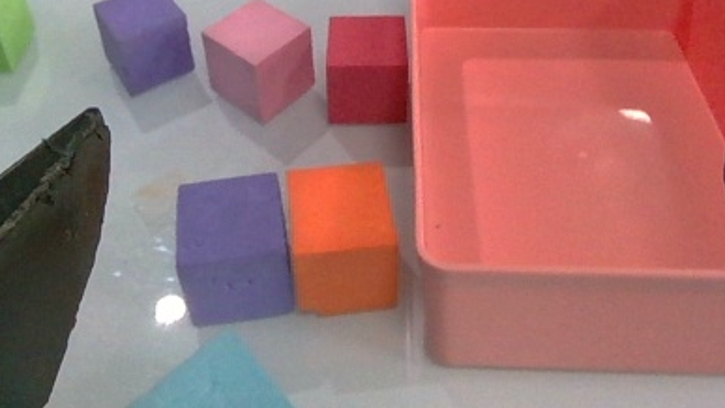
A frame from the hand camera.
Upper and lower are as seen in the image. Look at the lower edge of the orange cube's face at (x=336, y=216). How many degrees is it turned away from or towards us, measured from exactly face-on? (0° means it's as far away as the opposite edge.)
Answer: Towards by 39°.
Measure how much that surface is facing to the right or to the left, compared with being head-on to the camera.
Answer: Left by 1°.
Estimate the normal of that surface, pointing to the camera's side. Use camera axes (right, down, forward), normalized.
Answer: [0.01, -0.65, -0.76]
